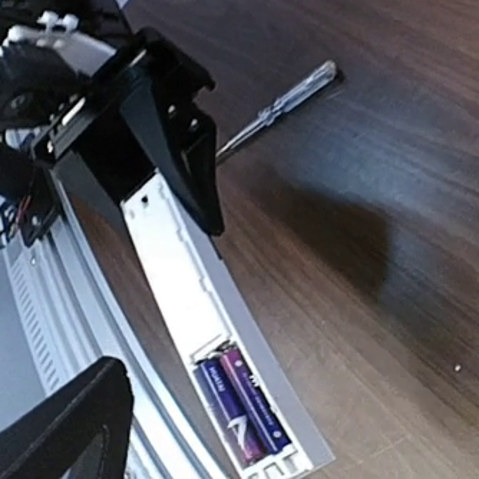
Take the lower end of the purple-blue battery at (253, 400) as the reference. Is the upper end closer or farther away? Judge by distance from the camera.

Farther away.

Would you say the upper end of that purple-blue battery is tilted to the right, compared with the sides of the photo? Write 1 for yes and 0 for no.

0

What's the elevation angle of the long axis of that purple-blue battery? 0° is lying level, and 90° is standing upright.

5 degrees.

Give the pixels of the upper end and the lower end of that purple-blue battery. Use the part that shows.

(227, 349) and (281, 451)

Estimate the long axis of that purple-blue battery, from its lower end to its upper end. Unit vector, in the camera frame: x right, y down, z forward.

(-0.40, -0.76, 0.52)

